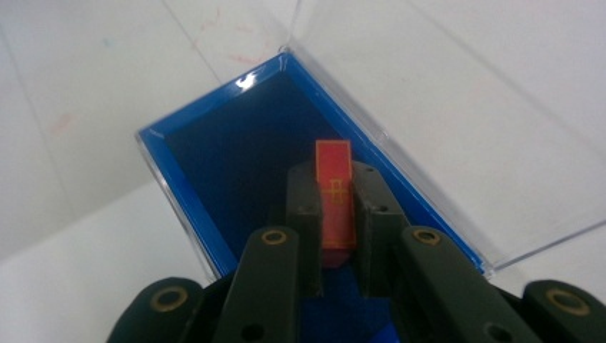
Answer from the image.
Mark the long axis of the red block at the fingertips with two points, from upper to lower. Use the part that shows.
x=330, y=140 and x=341, y=266
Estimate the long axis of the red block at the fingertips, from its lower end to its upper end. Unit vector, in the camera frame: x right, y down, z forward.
[-0.04, -0.92, 0.39]
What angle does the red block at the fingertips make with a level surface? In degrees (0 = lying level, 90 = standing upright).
0°
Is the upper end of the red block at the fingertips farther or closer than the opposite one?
farther
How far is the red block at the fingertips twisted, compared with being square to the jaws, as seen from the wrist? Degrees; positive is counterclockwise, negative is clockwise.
4
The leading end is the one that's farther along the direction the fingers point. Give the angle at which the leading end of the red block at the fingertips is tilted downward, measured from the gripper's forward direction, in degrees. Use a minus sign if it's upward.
-49
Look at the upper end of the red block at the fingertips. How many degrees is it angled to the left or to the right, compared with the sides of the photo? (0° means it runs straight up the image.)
5° left
